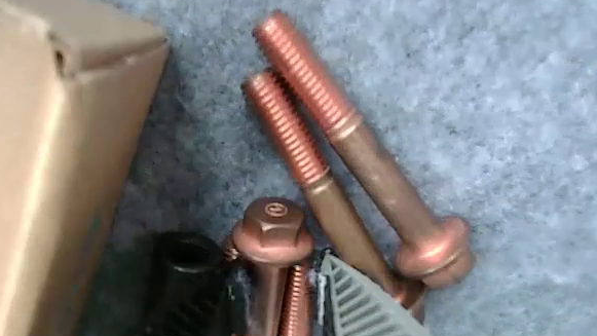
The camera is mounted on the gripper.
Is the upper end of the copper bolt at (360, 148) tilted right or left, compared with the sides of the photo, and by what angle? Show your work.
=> Ends: upper (266, 17); lower (456, 281)
Result: Left by 36 degrees
